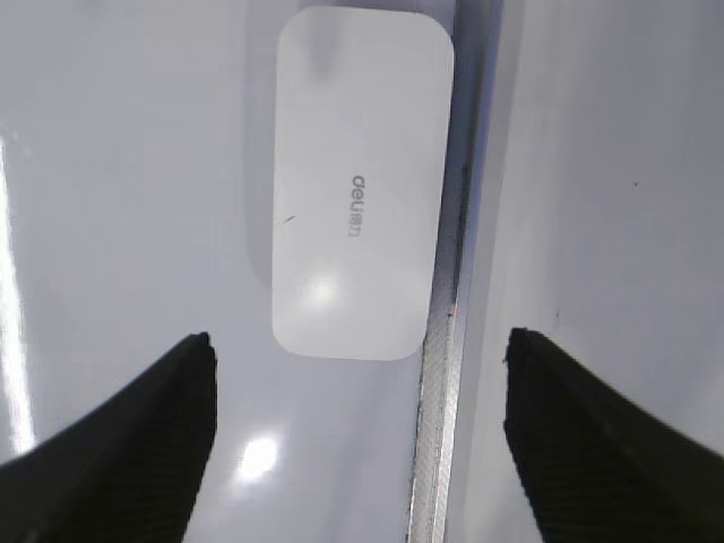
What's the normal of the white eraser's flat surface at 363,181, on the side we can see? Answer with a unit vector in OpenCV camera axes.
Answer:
x=-0.02, y=0.33, z=-0.94
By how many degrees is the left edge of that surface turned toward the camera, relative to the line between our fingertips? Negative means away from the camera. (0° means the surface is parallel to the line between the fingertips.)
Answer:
-3
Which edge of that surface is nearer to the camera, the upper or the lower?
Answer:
Upper.
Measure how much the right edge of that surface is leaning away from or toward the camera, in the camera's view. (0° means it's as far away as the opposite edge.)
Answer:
1 degree toward.
